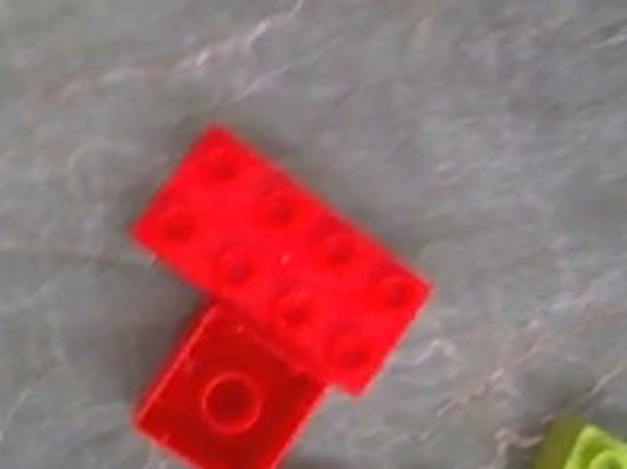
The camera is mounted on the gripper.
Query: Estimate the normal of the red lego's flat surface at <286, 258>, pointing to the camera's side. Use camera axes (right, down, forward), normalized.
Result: x=0.18, y=-0.01, z=-0.98
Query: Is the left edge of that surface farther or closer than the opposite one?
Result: Closer
